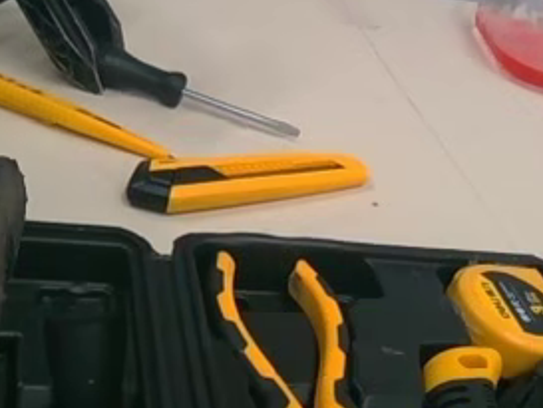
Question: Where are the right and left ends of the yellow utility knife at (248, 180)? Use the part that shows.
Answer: (368, 167) and (127, 193)

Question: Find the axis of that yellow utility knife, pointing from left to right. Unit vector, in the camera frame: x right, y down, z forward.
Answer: x=0.80, y=-0.11, z=0.59

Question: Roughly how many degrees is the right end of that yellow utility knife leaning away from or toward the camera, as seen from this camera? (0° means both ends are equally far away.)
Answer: Away by 35 degrees

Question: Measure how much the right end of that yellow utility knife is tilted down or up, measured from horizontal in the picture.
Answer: Up by 6 degrees

